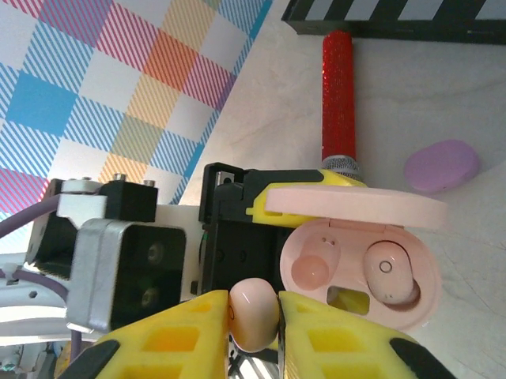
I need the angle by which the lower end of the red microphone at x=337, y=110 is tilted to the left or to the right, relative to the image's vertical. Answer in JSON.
{"direction": "right", "degrees": 1}
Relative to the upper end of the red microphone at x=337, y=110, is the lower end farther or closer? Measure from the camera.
closer
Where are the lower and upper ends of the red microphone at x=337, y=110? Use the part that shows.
x=338, y=181 and x=336, y=31
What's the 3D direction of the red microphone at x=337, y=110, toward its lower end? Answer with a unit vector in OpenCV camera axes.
(-0.08, 0.94, -0.34)
